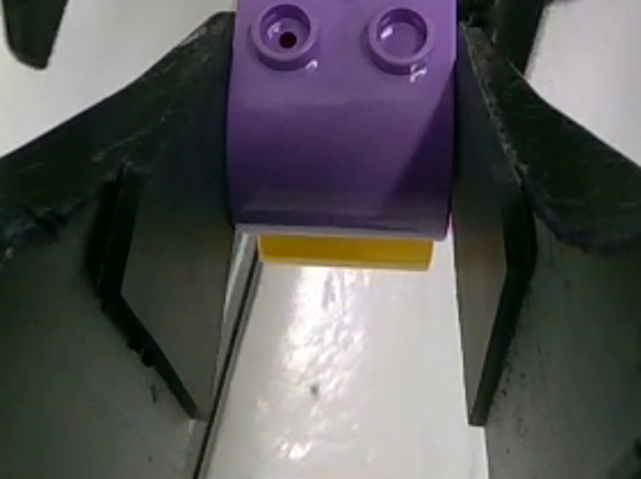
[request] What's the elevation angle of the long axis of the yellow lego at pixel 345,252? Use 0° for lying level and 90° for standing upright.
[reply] 29 degrees
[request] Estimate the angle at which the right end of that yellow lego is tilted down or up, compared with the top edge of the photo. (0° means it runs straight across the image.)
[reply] 3 degrees down
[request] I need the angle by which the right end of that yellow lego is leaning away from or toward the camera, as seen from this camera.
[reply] 5 degrees toward the camera
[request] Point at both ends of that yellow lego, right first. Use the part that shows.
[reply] 434,257 and 256,247
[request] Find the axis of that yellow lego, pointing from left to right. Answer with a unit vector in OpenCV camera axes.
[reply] x=0.99, y=0.06, z=-0.12
